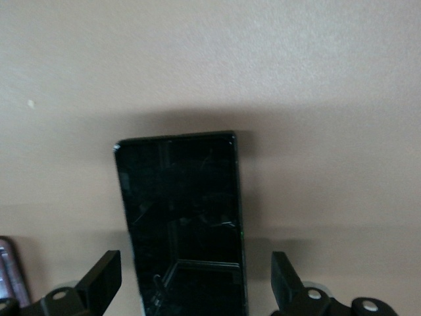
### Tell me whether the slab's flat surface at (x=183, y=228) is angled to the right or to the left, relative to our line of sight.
Left

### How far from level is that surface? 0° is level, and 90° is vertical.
2 deg

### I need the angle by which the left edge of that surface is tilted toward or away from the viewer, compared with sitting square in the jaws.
8 deg away

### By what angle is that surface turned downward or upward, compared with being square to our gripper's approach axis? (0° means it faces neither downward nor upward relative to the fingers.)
9 deg down

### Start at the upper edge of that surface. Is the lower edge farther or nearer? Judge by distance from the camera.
Farther

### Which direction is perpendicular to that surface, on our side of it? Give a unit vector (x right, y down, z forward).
[-0.15, 0.23, -0.96]

